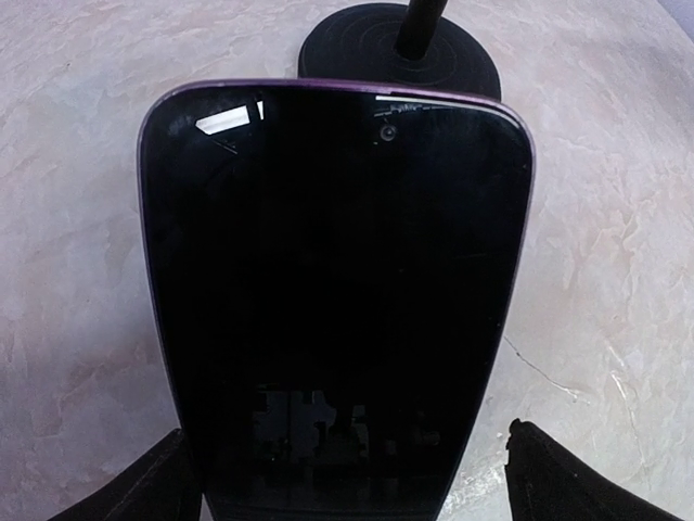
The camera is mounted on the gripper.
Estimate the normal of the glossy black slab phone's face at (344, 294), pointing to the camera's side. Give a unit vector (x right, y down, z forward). x=0.05, y=0.33, z=-0.94
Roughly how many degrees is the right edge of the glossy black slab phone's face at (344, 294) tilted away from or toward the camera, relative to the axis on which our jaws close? away from the camera by 3 degrees
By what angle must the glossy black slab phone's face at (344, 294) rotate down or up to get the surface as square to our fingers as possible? turn it down by 7 degrees
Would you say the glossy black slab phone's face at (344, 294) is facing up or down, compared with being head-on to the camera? down
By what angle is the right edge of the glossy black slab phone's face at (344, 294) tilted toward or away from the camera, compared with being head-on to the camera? away from the camera by 3 degrees
